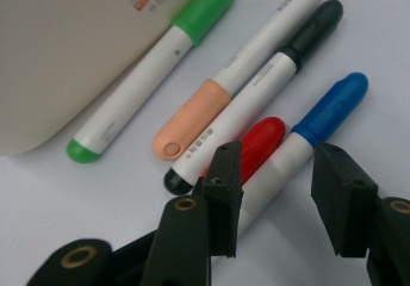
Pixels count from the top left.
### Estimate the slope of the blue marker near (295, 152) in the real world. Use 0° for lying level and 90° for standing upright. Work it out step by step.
Ends: upper (362, 73); lower (231, 225)
Axis, lower to upper (right, down, forward): x=0.68, y=-0.73, z=0.03
Up: x=-0.23, y=-0.25, z=-0.94
Result: 0°

